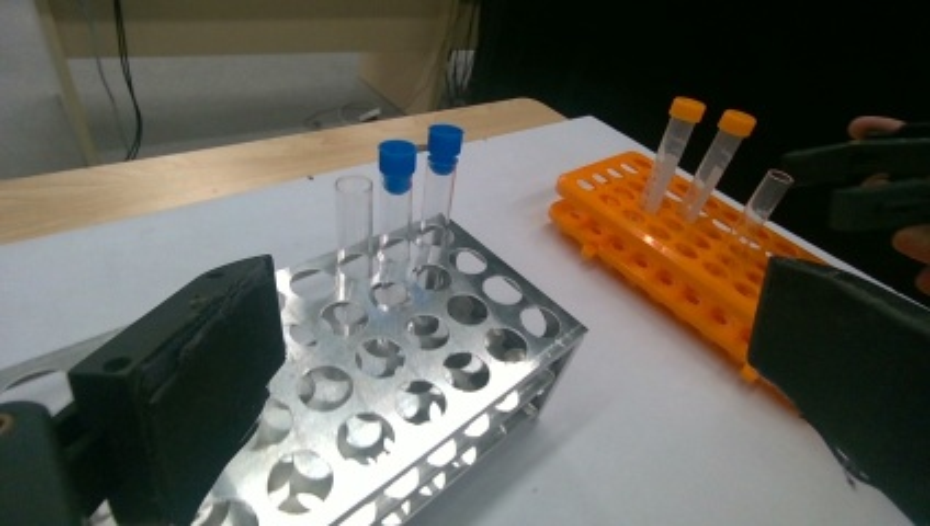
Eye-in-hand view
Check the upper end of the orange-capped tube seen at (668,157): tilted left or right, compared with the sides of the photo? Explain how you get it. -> Ends: upper (691,98); lower (647,211)
Result: right
